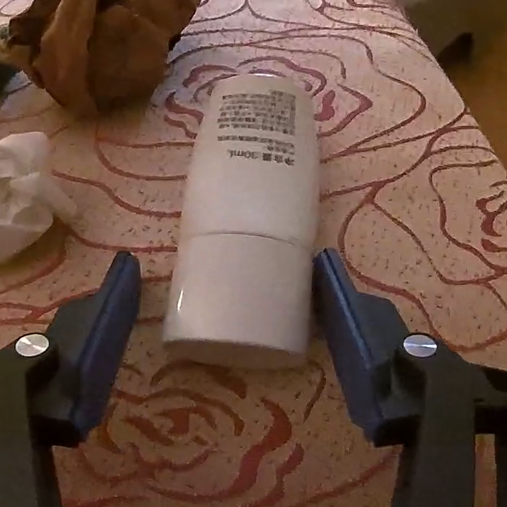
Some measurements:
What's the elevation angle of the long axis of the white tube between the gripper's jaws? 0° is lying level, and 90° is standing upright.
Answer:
0°
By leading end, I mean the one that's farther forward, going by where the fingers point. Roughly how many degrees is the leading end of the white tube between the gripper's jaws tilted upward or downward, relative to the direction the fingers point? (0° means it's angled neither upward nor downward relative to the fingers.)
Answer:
up by 34°
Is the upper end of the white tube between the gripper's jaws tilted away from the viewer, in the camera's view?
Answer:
yes
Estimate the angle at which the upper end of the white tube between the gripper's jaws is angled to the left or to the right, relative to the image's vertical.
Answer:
right by 5°
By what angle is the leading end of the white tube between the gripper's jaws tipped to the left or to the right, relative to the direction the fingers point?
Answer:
right by 7°
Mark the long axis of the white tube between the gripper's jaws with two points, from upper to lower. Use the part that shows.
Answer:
column 261, row 73 and column 238, row 367
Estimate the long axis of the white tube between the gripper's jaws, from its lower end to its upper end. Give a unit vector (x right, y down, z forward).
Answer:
[0.06, -0.87, 0.48]
